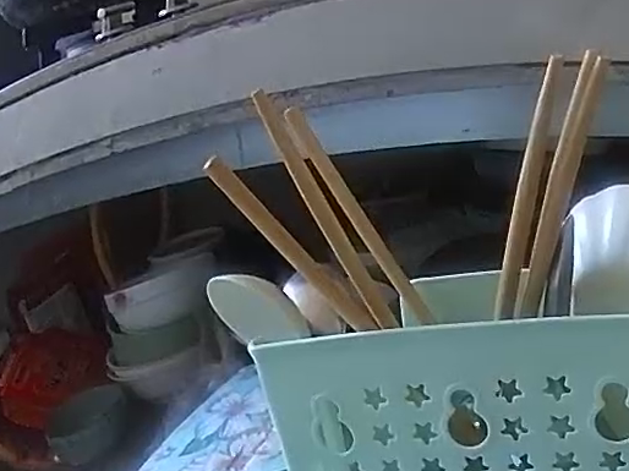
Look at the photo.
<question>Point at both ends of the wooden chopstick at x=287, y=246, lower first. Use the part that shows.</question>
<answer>x=371, y=331 and x=207, y=160</answer>
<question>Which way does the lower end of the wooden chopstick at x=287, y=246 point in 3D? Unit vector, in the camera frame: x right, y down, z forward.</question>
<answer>[0.68, 0.69, 0.25]</answer>
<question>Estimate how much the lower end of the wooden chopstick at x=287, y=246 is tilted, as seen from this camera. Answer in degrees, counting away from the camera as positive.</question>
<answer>14</answer>
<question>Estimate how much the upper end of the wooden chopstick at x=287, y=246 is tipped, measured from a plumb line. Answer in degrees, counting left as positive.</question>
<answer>33</answer>
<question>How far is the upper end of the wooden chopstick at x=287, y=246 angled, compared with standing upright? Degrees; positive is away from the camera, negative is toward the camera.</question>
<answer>1</answer>
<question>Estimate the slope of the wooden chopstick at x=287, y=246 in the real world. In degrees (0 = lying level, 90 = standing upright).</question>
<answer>56°</answer>
